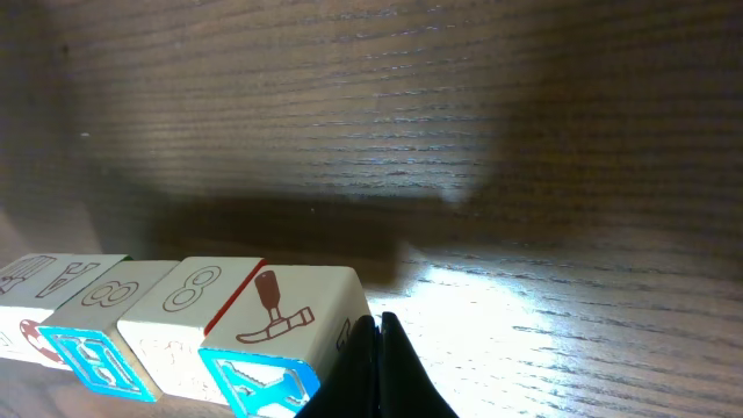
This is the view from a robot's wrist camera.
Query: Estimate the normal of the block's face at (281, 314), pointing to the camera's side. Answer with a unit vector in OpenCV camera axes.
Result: (-0.17, -0.86, -0.48)
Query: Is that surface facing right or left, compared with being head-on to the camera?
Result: left
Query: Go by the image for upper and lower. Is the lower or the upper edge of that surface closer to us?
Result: lower
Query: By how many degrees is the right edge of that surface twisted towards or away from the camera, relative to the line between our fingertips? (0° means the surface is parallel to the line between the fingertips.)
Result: 10 deg towards
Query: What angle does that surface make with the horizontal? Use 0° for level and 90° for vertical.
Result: 74 deg
